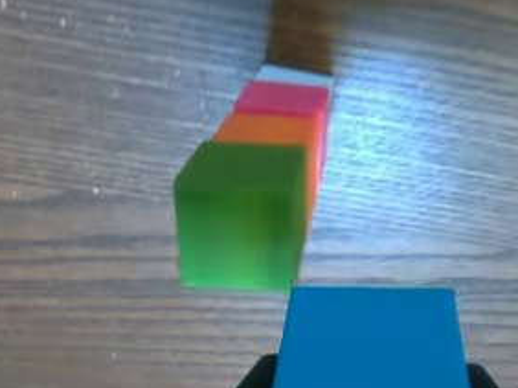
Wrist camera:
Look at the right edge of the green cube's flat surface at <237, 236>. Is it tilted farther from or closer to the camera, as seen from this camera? Closer
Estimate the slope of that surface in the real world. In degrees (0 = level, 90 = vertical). 4°
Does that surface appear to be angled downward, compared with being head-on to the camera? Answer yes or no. Yes
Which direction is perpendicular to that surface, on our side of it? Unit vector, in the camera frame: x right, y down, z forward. [-0.13, 0.36, -0.92]
